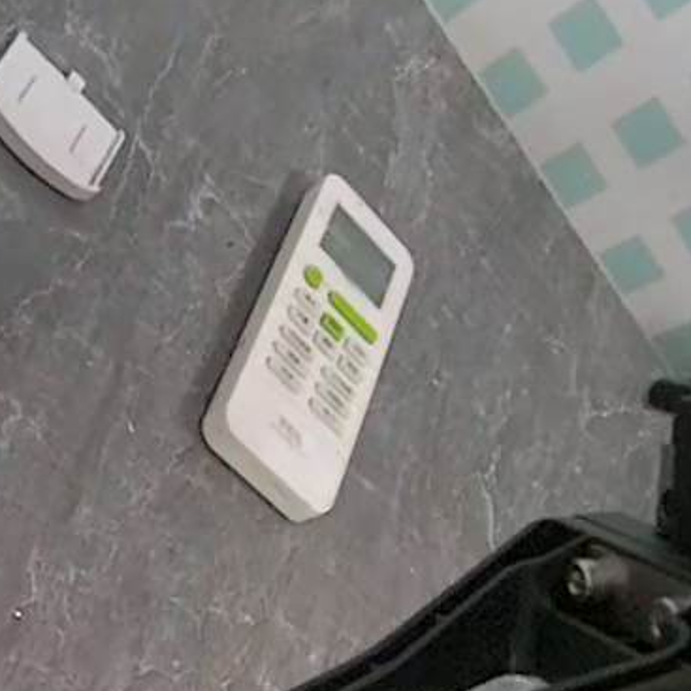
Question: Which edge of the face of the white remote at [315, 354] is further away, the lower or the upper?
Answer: the upper edge

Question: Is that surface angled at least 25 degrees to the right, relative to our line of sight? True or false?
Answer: true

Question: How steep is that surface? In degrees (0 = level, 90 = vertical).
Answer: 1 degree

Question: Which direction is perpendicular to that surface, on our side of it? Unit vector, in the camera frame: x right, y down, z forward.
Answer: [0.68, -0.36, -0.64]

